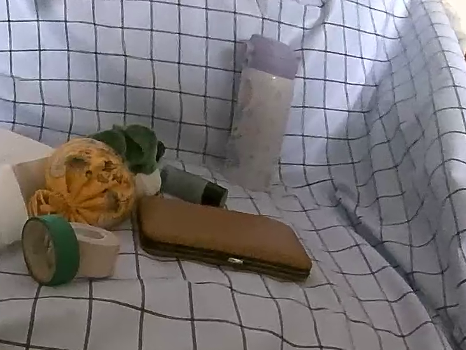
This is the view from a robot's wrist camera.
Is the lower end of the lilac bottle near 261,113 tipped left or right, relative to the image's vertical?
Left.
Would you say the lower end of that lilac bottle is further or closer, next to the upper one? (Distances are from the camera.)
Further.
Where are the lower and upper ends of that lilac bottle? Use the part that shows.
245,188 and 272,38
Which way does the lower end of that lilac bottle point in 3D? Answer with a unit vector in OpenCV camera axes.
(-0.24, 0.92, 0.32)
